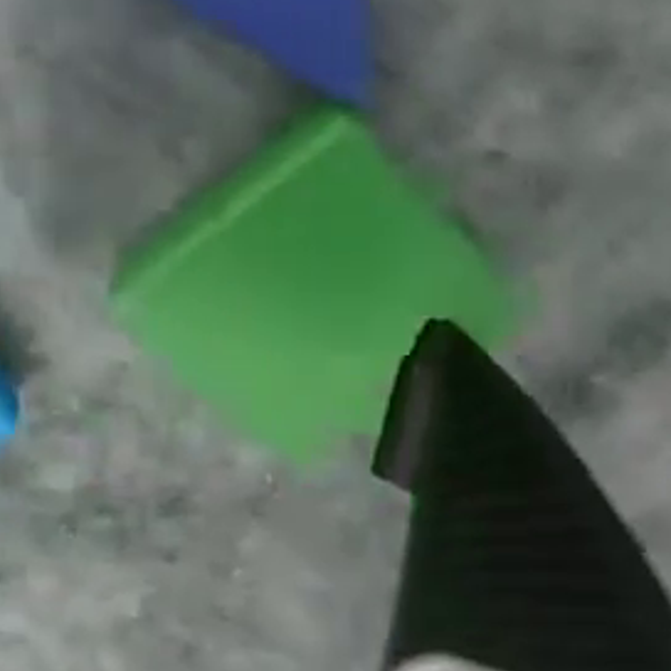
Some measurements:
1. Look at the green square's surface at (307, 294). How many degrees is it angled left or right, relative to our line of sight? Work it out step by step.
Normal (right, down, forward): x=0.22, y=0.55, z=-0.81
Result: 13 degrees right
